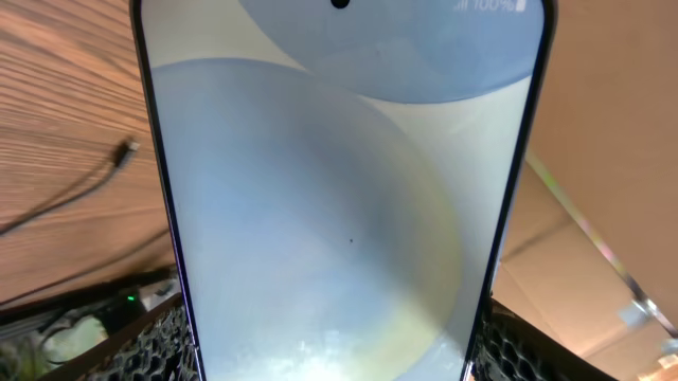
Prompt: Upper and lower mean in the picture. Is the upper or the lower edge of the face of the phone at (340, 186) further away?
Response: Lower.

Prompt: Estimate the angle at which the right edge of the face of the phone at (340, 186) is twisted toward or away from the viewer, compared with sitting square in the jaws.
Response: Toward by 1°.

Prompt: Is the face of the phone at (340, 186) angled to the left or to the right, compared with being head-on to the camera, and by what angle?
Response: Left by 1°.

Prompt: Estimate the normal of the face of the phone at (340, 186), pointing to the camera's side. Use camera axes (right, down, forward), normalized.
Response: (-0.02, 0.37, -0.93)

